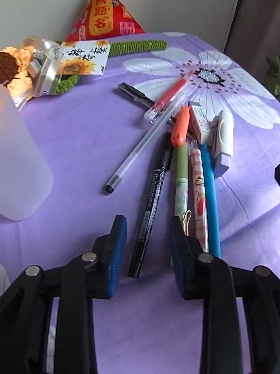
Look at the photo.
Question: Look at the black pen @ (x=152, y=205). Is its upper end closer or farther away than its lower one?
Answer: farther away

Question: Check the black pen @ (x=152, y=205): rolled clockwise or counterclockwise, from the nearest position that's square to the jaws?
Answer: CW

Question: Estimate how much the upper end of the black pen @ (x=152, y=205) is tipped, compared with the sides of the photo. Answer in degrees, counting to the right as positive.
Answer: 15

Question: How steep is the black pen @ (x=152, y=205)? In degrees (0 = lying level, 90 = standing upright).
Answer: 0 deg

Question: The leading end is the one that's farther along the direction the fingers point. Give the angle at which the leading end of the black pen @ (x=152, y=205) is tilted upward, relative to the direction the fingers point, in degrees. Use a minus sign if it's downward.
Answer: 44

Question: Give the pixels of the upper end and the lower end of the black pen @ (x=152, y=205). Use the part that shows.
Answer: (x=170, y=132) and (x=132, y=277)

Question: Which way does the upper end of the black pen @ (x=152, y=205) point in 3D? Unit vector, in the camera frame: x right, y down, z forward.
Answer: [0.26, -0.87, 0.42]

